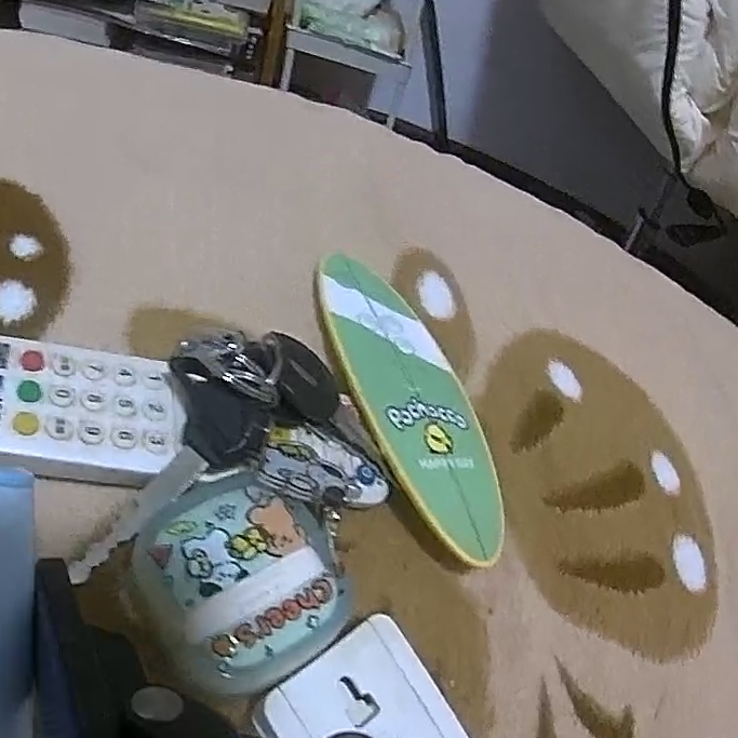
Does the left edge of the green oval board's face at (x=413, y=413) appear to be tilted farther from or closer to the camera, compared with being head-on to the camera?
Closer
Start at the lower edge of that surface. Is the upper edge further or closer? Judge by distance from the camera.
Further
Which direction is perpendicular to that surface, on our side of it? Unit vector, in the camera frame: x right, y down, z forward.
x=0.44, y=-0.68, z=-0.59
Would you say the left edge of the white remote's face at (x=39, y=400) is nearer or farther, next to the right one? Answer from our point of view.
Nearer
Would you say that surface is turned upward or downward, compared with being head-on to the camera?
Up
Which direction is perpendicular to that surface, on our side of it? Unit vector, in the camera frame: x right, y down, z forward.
x=0.50, y=-0.60, z=-0.63
